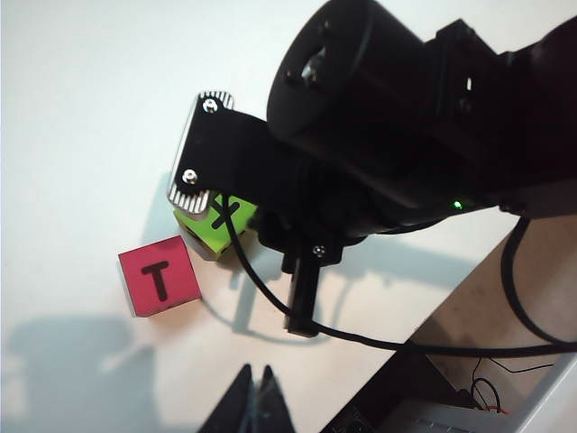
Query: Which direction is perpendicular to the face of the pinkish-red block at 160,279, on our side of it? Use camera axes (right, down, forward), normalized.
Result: [0.14, -0.25, -0.96]
